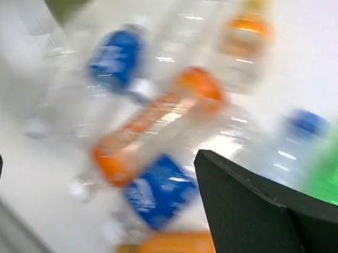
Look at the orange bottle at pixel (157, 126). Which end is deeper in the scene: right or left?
right
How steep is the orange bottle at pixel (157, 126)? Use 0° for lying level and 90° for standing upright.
0°
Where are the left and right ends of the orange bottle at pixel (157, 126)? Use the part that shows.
(101, 173) and (214, 77)
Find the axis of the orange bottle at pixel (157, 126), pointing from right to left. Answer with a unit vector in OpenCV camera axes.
[-0.74, 0.65, -0.18]
